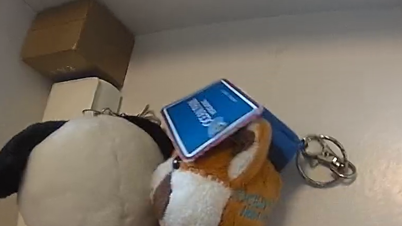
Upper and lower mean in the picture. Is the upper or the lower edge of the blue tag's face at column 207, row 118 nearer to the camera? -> lower
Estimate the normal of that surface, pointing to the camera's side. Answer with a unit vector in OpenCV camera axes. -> x=-0.41, y=-0.74, z=-0.54
